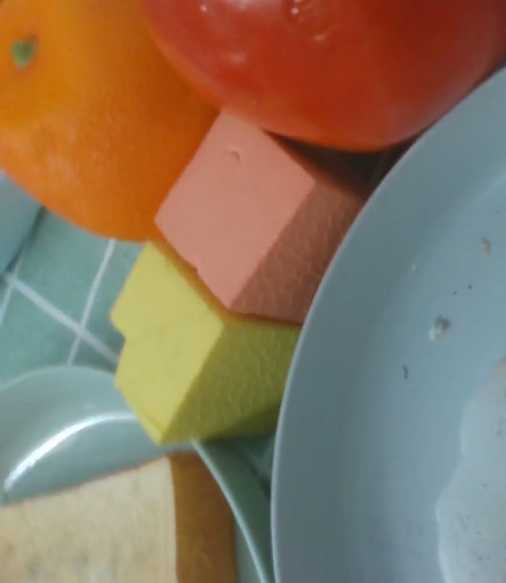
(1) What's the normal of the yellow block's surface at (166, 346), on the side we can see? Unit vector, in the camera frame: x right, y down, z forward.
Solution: [-0.74, -0.06, -0.67]
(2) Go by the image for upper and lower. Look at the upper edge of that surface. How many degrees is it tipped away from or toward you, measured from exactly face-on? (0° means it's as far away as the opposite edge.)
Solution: Away from me by 1°.
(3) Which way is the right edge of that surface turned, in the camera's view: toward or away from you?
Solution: Toward me.
